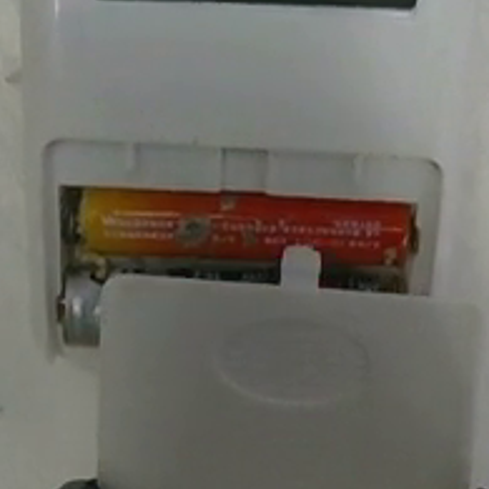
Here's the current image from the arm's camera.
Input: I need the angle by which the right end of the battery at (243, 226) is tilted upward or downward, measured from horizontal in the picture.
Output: 2 deg down.
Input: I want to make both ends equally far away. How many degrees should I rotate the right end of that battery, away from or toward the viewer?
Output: Turn it 3 deg away from the viewer.
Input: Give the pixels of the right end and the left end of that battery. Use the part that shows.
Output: (415, 232) and (68, 221)
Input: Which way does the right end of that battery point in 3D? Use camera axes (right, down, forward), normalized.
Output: x=1.00, y=0.03, z=-0.05
